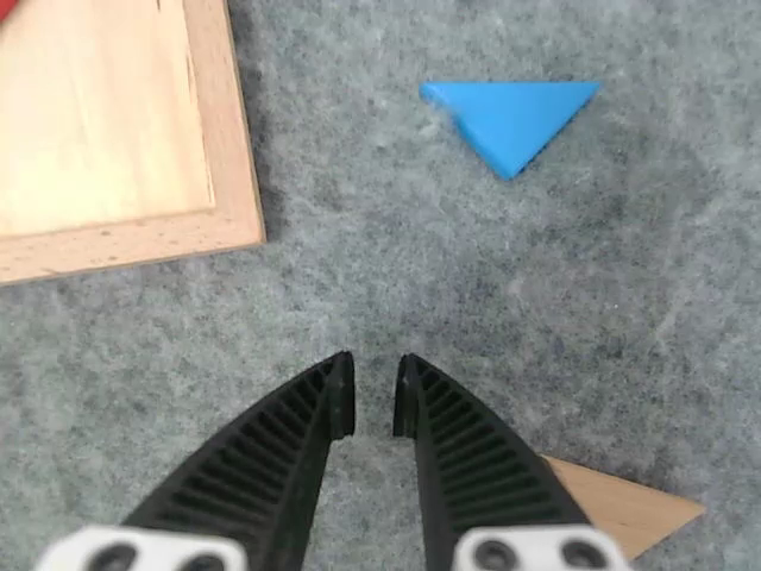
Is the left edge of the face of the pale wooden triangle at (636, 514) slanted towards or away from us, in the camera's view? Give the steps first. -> Normal (right, down, forward): x=0.14, y=-0.09, z=-0.99
Result: Towards.
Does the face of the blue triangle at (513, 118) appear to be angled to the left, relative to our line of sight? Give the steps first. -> Normal (right, down, forward): x=0.08, y=0.03, z=-1.00
Result: Nope.
